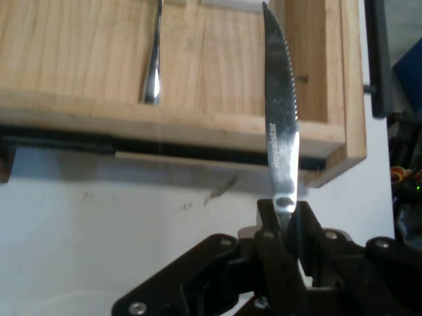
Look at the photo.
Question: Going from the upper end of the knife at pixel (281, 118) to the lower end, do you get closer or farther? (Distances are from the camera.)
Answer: Closer.

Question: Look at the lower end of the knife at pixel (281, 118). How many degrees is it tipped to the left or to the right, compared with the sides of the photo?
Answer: 4° right.

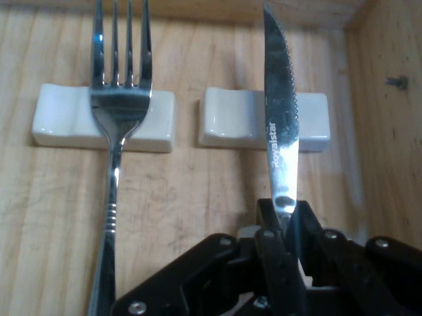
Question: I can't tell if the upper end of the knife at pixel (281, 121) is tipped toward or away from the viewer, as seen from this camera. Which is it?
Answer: Away.

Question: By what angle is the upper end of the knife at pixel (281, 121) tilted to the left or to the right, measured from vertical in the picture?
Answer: 3° left.

